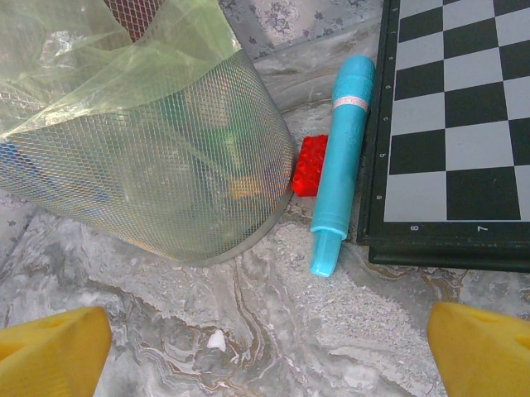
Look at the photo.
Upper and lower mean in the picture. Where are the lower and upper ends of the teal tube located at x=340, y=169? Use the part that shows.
x=321, y=276 and x=360, y=54

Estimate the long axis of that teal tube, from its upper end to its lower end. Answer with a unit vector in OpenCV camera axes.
(-0.24, 0.91, -0.35)

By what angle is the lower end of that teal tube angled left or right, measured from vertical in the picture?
left by 10°

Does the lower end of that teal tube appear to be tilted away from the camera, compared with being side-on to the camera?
no

